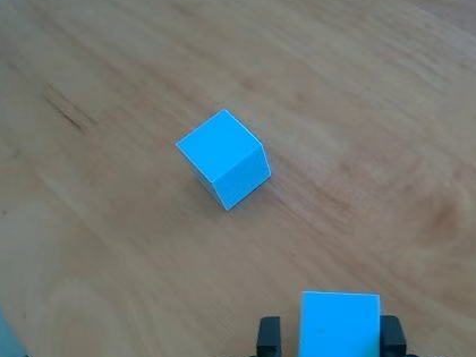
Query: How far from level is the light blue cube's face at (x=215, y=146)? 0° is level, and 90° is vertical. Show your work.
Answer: Normal (right, down, forward): x=-0.21, y=-0.47, z=-0.86
Up: x=-0.22, y=-0.48, z=-0.85
Result: 1°
